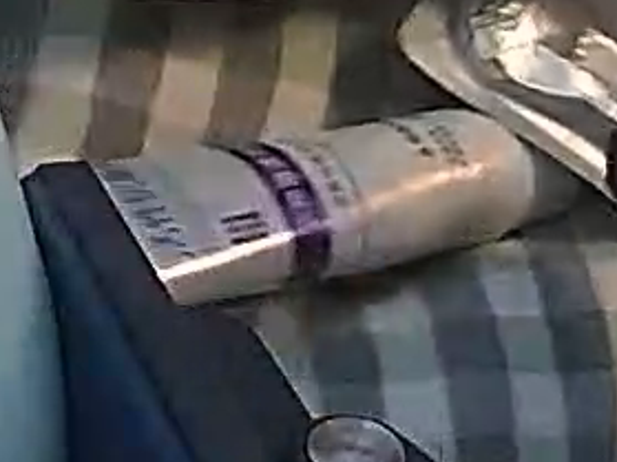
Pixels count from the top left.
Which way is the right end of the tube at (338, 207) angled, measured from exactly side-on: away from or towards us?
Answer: Away
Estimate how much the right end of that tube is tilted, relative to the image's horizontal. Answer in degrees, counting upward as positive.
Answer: 11
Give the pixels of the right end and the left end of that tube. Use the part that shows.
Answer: (575, 156) and (97, 247)
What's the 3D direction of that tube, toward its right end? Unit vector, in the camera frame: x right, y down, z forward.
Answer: [0.83, -0.13, 0.54]
